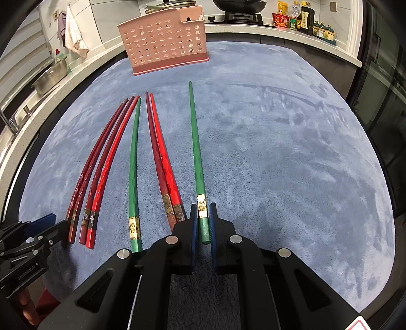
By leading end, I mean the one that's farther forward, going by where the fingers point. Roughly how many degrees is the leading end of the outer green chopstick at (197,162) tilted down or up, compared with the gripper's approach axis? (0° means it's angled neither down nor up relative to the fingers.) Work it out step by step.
Ends: upper (190,81); lower (206,244)
Axis, lower to upper (right, down, forward): [-0.10, -0.81, 0.57]
Fingers: [0.00, -0.22, 0.98]
Result: 42 degrees up
